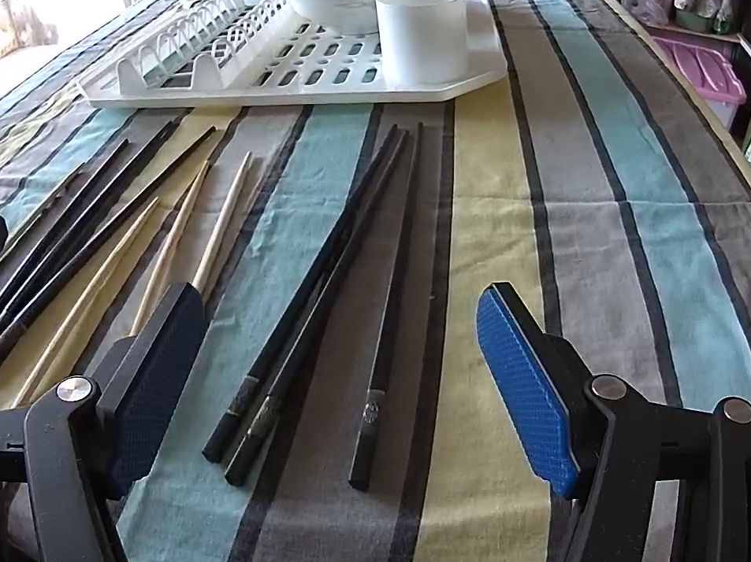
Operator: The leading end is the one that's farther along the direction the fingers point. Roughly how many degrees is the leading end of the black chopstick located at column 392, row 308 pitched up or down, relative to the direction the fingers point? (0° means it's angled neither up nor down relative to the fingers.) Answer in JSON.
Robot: {"direction": "up", "degrees": 22}
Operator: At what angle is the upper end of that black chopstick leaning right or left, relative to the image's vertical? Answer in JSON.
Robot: {"direction": "right", "degrees": 10}
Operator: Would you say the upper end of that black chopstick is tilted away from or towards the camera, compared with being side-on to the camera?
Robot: Away.
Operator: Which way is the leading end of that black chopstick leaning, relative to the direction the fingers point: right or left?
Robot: Right.
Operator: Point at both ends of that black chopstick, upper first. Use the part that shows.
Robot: column 420, row 123 and column 355, row 490
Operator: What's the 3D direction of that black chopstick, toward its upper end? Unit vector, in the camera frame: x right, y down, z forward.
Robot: (0.15, -0.75, 0.65)
